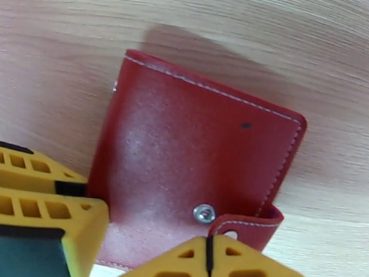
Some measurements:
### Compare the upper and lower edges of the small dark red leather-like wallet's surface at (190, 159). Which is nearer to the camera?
Upper

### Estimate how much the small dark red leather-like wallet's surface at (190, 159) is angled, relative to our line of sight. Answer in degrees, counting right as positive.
-6

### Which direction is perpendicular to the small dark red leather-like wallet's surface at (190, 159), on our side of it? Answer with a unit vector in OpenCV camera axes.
(-0.13, 0.24, -0.96)

